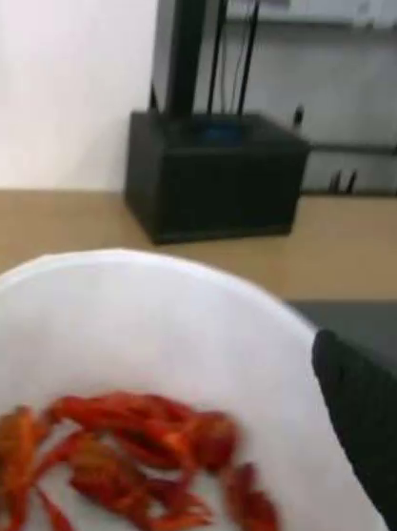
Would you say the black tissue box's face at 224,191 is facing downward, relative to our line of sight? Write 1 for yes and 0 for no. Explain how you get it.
Normal (right, down, forward): [0.43, 0.44, -0.79]
Result: 1
